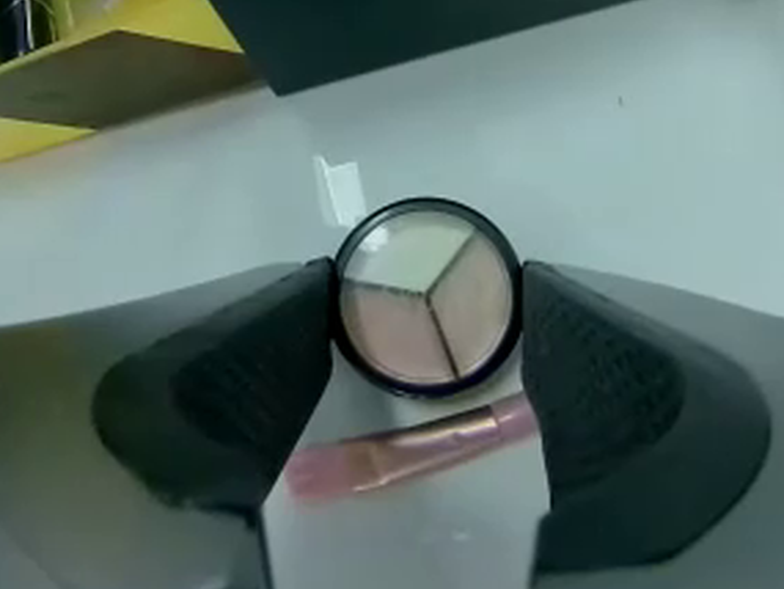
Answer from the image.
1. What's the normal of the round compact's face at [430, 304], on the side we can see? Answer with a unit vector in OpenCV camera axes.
[-0.10, 0.13, -0.99]
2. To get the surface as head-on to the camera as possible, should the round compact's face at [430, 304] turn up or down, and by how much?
Turn it 9 degrees up.
